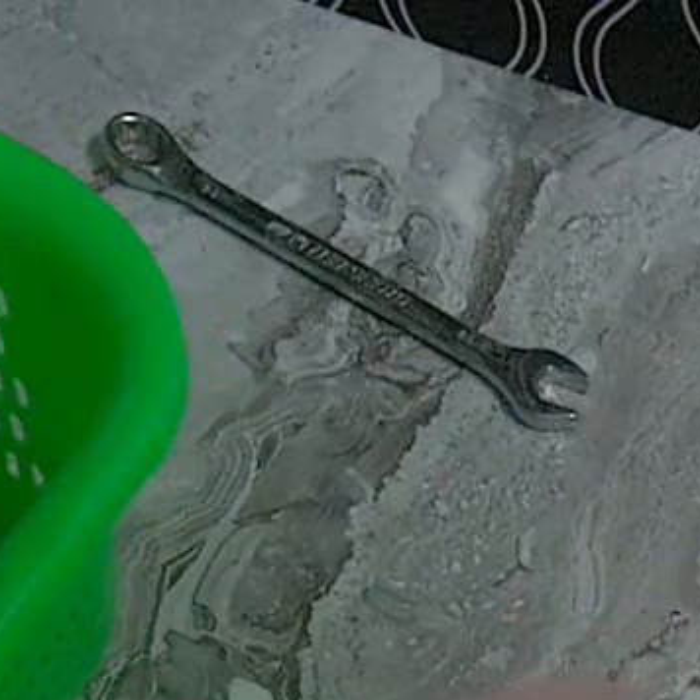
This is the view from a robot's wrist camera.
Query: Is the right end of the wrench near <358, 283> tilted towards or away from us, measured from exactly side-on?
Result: Towards us.
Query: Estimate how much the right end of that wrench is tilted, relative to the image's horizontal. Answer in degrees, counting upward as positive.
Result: -30
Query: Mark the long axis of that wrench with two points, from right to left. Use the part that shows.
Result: <580, 413> and <97, 132>
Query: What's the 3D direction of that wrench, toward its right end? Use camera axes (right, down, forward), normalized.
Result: x=0.80, y=0.36, z=-0.47
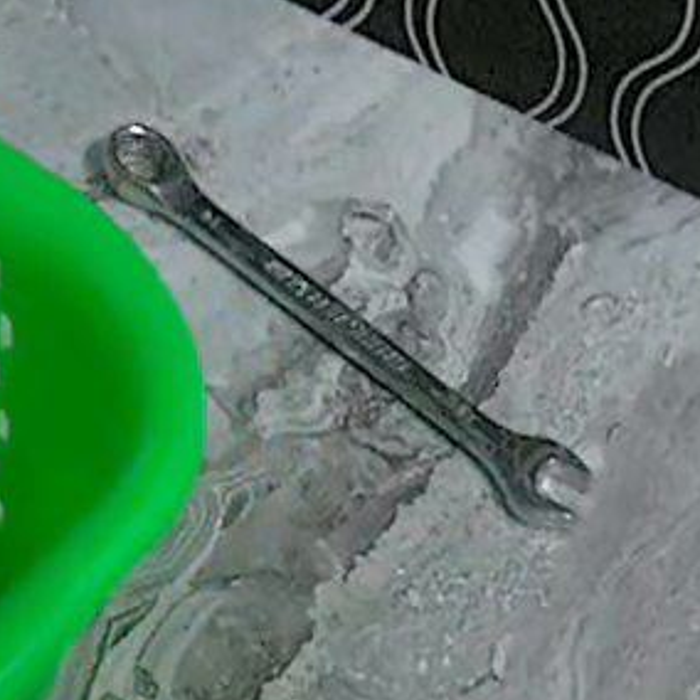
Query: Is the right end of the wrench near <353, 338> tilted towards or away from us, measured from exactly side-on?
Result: Towards us.
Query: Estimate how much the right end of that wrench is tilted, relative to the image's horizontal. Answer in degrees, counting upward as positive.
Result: -38
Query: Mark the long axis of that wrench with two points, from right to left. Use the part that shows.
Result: <576, 514> and <102, 139>
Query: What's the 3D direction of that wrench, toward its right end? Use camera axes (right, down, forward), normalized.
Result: x=0.76, y=0.50, z=-0.41
